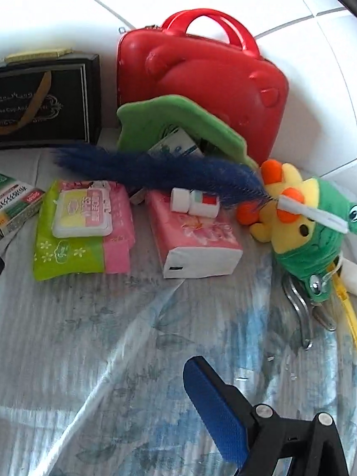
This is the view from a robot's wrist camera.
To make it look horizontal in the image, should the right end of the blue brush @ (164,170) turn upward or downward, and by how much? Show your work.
Ends: right (270,192); left (55,163)
Result: turn it up by 8 deg
